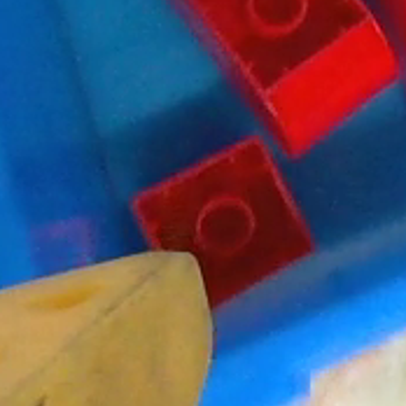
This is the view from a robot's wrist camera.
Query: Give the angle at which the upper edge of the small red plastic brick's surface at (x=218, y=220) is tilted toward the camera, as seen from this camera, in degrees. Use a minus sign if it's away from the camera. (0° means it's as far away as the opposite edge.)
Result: 4
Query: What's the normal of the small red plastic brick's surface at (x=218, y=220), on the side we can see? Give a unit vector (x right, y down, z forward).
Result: (0.00, 0.05, -1.00)
